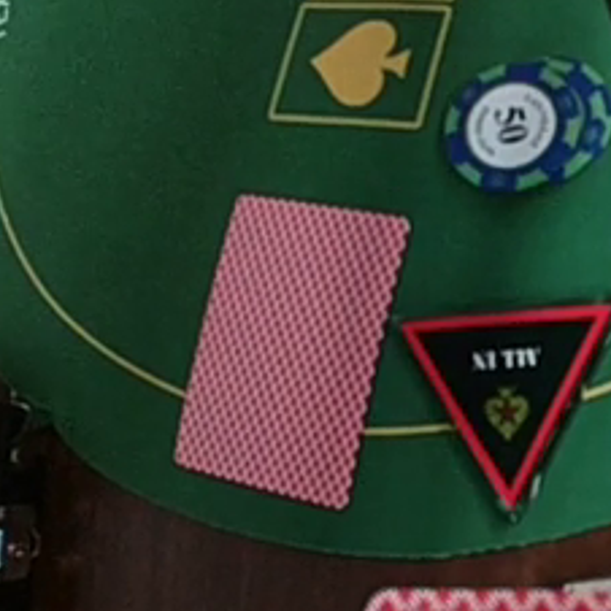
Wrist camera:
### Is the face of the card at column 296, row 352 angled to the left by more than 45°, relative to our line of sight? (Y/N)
N

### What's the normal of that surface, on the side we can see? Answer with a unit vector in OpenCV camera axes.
x=-0.45, y=-0.18, z=-0.87

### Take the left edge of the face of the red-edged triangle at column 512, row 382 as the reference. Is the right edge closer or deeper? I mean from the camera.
closer

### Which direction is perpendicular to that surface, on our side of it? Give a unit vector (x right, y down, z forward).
x=-0.46, y=-0.18, z=-0.87

